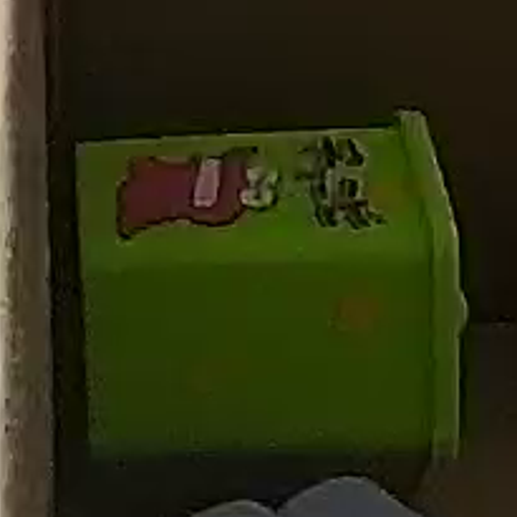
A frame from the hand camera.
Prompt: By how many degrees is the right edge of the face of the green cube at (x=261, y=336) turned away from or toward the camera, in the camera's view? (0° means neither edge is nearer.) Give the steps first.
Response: Normal (right, down, forward): (0.05, 0.20, -0.98)
Result: 3° away.

